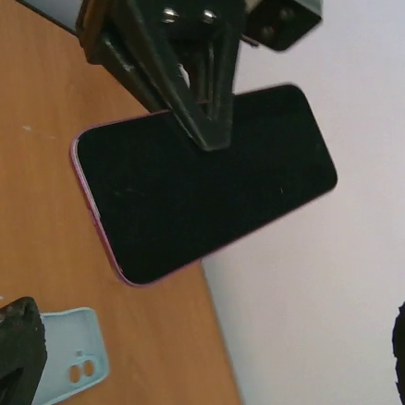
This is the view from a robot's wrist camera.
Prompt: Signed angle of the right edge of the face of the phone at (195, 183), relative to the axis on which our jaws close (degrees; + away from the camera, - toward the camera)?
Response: 31

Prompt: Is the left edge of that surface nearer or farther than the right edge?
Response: nearer

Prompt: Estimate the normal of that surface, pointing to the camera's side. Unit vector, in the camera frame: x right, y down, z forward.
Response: [0.47, -0.17, -0.86]

